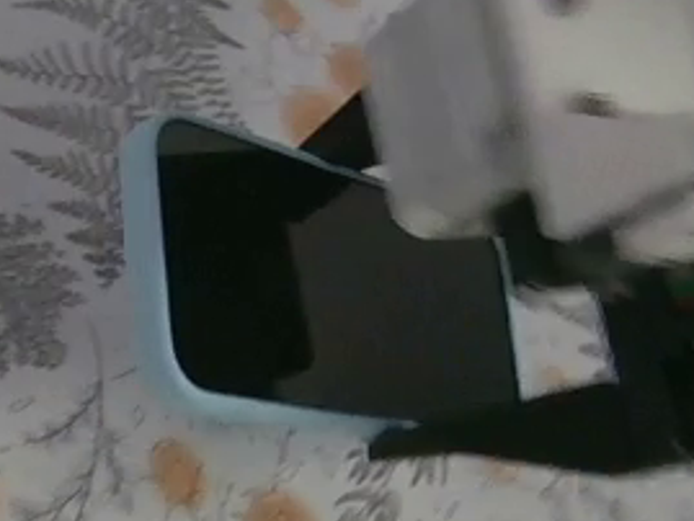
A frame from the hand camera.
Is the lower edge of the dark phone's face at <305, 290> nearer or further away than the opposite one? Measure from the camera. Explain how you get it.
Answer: Normal (right, down, forward): x=0.71, y=-0.34, z=-0.62
Result: nearer
